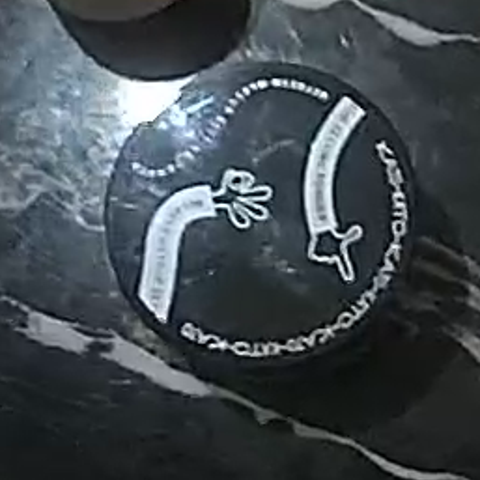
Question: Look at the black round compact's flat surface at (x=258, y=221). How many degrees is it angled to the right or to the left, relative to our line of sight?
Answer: left by 10 degrees

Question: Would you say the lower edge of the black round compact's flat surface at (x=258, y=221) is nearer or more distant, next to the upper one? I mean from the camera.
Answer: nearer

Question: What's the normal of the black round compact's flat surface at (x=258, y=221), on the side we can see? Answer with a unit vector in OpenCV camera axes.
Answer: (-0.18, -0.20, -0.96)

